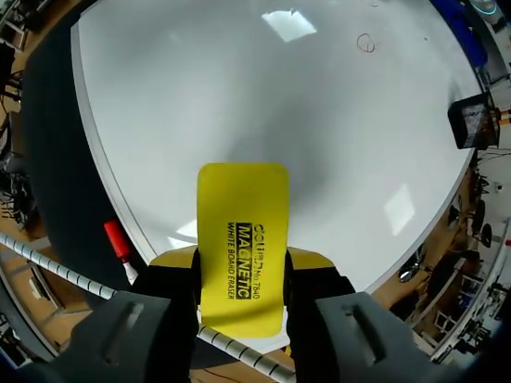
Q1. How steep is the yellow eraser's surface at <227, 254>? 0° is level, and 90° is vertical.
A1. 7°.

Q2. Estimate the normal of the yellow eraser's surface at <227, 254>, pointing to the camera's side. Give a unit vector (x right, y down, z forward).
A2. (0.10, -0.03, -0.99)

